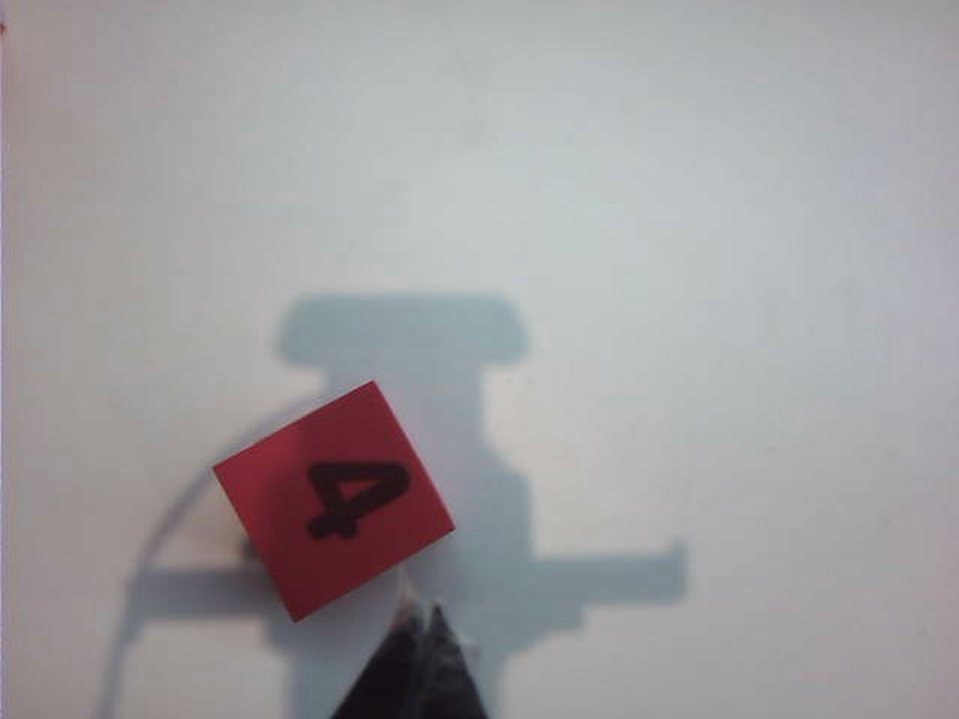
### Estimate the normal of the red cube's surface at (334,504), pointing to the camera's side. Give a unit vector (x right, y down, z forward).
[0.09, -0.15, -0.99]

